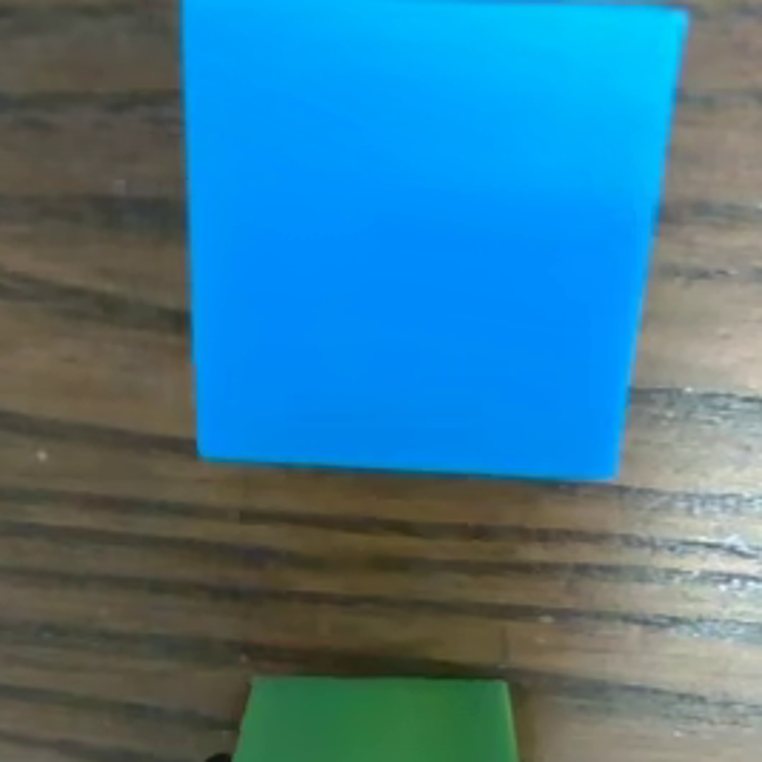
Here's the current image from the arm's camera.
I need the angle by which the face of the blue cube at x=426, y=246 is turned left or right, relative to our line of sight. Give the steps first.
Normal (right, down, forward): (-0.04, 0.19, -0.98)
Result: 0 deg
